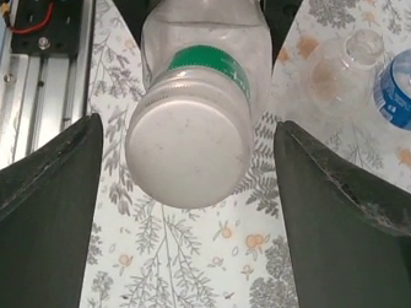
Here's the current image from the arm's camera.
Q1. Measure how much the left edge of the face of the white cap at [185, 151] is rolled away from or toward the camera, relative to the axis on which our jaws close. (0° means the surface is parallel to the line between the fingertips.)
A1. 5° away

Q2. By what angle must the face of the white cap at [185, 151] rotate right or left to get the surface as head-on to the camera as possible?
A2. turn it 7° right

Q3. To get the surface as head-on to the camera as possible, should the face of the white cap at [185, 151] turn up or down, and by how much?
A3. turn it 26° up

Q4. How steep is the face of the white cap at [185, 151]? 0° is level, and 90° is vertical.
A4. 47°

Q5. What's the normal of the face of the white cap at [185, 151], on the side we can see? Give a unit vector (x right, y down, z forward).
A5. [-0.07, 0.44, -0.89]

